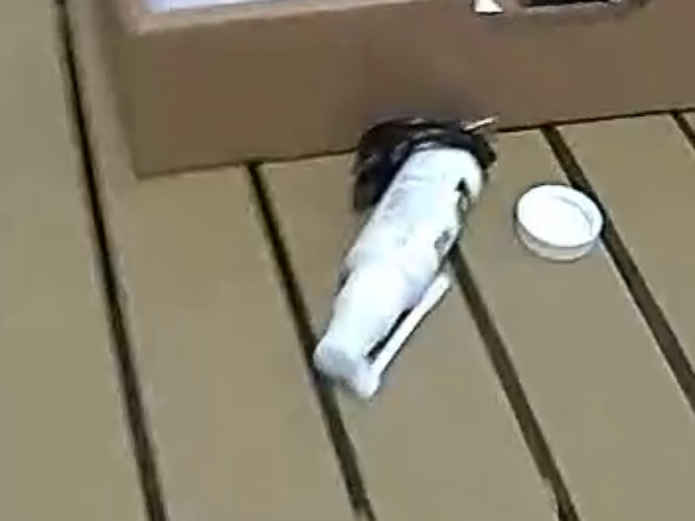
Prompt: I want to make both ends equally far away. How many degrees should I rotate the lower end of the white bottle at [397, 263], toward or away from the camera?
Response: Turn it away from the camera by 32°

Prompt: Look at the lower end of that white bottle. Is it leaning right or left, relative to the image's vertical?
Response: Left

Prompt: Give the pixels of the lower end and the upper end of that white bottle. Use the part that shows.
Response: [340, 390] and [454, 136]

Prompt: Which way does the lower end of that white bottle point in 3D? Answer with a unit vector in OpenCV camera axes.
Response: x=-0.37, y=0.78, z=-0.51

